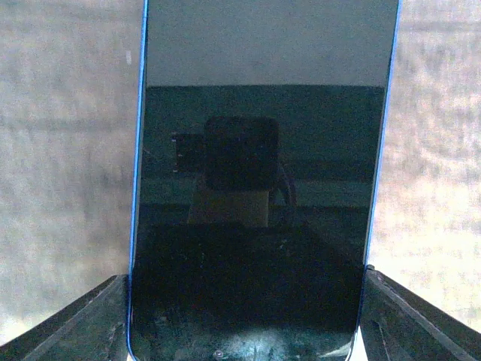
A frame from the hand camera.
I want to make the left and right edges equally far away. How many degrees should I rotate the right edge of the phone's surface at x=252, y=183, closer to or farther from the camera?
turn it closer to the camera by 5°

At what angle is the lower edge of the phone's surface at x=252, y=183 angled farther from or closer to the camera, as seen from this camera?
farther from the camera by 6°

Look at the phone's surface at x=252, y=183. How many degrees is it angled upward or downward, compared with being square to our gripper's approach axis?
upward by 18°

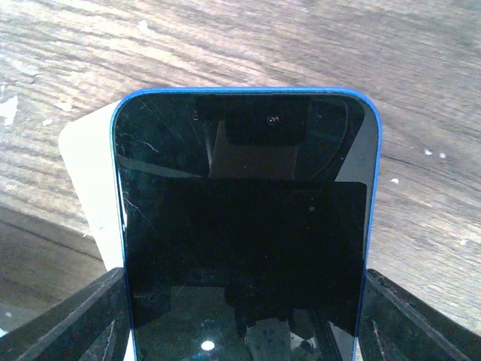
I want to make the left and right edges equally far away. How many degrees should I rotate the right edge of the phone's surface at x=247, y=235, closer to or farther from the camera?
turn it closer to the camera by 1°

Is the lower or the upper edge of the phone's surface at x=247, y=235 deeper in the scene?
the lower edge

